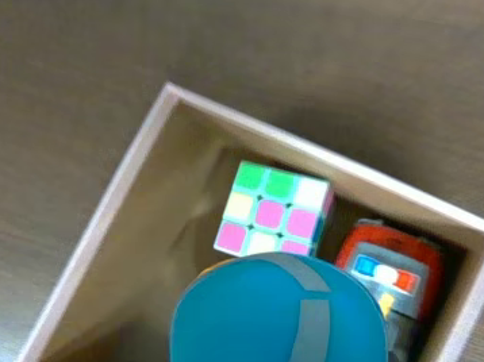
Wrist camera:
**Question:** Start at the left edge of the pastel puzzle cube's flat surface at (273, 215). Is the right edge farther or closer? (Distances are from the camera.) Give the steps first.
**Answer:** Normal (right, down, forward): x=-0.30, y=-0.25, z=-0.92
Result: closer

